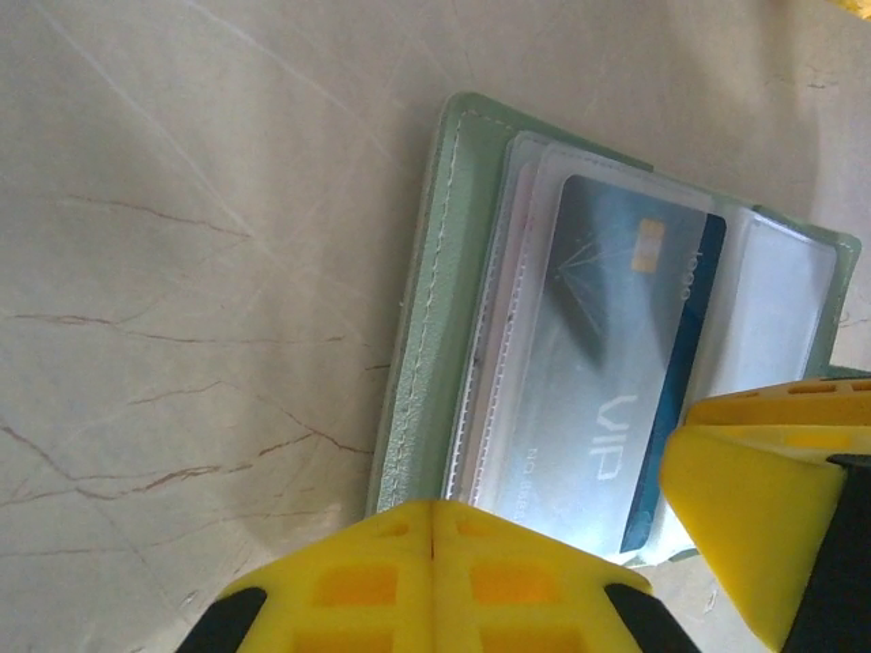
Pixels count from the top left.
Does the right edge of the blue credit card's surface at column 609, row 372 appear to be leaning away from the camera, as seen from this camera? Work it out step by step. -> Normal (right, down, forward): [0.50, 0.22, -0.84]
Result: yes
